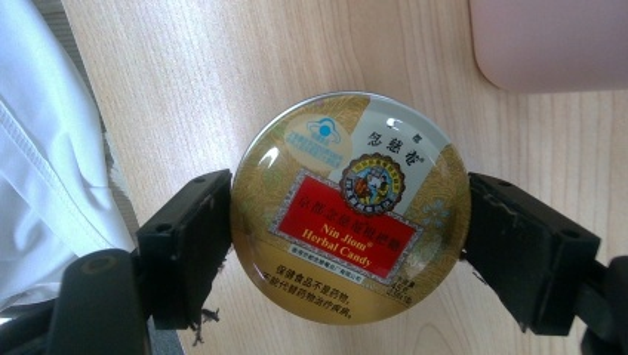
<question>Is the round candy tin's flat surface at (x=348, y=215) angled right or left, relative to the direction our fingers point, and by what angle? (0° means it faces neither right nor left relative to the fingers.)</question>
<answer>1° left</answer>
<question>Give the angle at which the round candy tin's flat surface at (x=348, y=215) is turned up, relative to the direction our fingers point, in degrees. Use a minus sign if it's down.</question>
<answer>6</answer>
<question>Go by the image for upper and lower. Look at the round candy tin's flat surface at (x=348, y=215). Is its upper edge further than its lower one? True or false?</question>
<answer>False</answer>
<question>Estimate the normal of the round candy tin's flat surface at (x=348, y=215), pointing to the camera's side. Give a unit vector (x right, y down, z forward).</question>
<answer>x=0.00, y=0.21, z=-0.98</answer>
